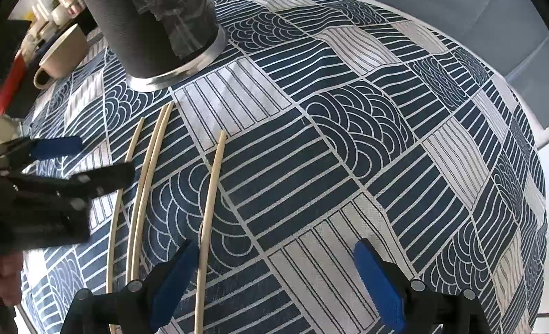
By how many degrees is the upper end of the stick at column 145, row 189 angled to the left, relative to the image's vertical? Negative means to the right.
-12
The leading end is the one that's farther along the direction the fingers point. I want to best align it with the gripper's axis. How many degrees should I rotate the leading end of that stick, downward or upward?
turn it 58° down
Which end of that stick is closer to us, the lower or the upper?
lower
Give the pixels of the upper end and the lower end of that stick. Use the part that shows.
column 172, row 101 and column 134, row 280
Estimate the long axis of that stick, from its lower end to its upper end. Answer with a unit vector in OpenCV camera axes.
(0.07, -0.93, 0.37)
